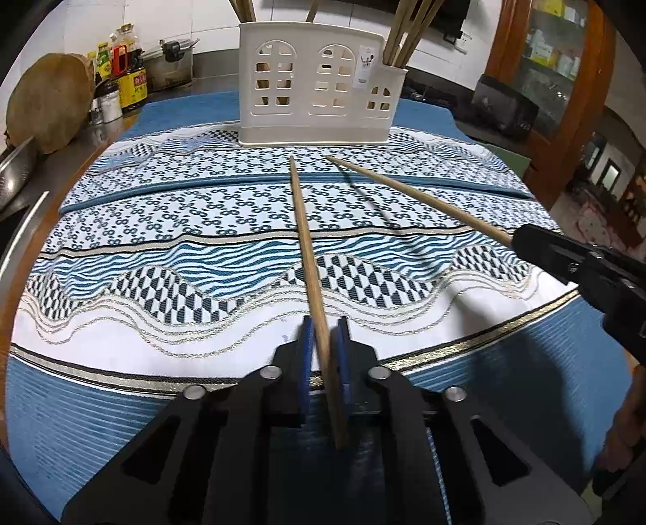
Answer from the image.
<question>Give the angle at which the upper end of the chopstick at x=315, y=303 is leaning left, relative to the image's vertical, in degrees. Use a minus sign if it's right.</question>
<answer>10</answer>
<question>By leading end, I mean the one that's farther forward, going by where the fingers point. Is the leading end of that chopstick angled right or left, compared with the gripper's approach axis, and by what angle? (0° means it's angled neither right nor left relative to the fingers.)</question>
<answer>Left by 12°.</answer>
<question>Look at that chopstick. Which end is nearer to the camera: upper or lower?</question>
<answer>The lower end.</answer>
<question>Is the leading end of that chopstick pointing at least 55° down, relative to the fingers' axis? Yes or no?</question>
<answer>No.</answer>
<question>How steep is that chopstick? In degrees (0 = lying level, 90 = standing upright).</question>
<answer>0°.</answer>
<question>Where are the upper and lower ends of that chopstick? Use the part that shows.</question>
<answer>x=291, y=156 and x=343, y=448</answer>
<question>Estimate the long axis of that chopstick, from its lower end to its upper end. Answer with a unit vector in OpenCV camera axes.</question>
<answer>[-0.17, -0.79, 0.59]</answer>
